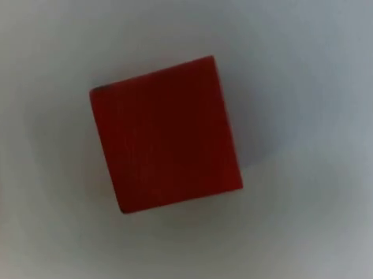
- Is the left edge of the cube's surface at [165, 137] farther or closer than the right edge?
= Farther.
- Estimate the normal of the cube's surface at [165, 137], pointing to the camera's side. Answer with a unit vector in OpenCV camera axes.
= x=-0.10, y=0.03, z=-0.99
